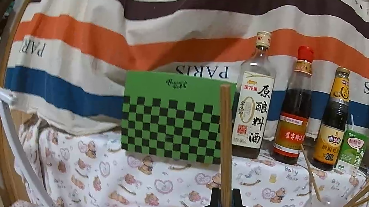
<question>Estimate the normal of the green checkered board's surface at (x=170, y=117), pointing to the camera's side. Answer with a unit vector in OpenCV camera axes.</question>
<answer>(-0.14, 0.07, -0.99)</answer>
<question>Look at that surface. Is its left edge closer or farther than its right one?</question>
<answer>Farther</answer>
